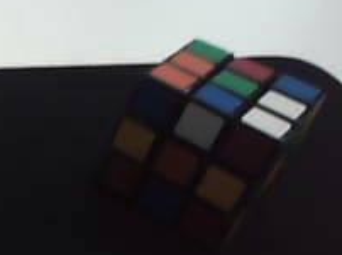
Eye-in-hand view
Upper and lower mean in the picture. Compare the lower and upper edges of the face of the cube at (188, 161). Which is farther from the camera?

The lower edge.

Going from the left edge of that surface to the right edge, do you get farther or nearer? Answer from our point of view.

Nearer.

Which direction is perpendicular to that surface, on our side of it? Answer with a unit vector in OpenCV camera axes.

(-0.39, 0.33, -0.86)

